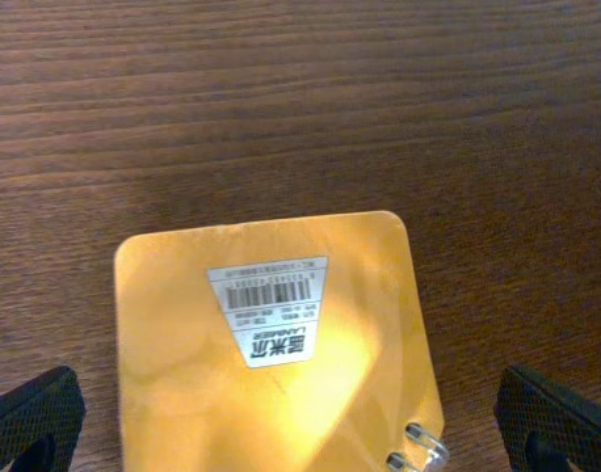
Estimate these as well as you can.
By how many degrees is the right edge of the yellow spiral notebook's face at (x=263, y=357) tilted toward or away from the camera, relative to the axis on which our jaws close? 5 deg away
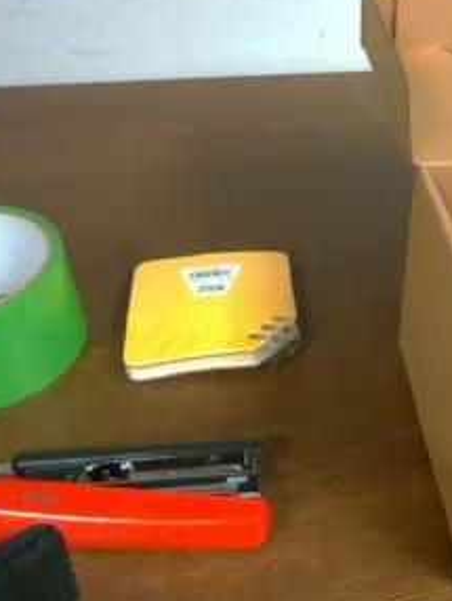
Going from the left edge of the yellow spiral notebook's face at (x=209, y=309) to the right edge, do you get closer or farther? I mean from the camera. closer
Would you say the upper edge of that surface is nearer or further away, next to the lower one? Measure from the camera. further away
